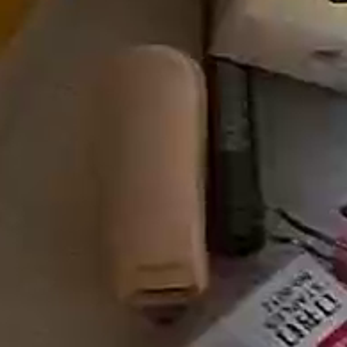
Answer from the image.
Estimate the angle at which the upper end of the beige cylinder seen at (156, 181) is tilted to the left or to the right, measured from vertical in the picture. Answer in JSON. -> {"direction": "right", "degrees": 1}
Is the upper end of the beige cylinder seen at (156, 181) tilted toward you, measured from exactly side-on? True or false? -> false
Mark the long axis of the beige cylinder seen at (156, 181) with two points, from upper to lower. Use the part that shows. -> (159, 45) and (157, 317)
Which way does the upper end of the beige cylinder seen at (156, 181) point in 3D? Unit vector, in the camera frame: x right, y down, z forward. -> (0.01, -0.98, 0.18)
